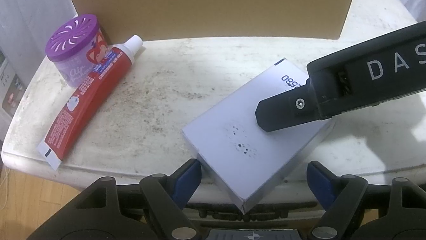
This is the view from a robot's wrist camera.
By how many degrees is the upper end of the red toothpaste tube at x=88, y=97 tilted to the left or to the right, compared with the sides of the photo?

36 degrees to the right.

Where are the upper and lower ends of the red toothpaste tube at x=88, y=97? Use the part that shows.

x=139, y=36 and x=46, y=163

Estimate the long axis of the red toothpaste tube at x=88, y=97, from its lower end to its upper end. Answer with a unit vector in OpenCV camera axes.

[0.51, -0.80, 0.30]

